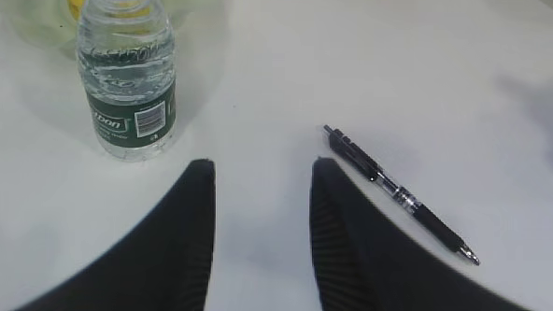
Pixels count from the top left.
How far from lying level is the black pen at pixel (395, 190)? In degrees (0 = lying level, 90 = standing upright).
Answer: 0 deg
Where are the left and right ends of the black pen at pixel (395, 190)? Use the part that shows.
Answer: (323, 127) and (479, 264)
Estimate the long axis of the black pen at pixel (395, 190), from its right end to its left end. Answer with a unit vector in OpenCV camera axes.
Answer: x=-0.71, y=-0.67, z=0.22
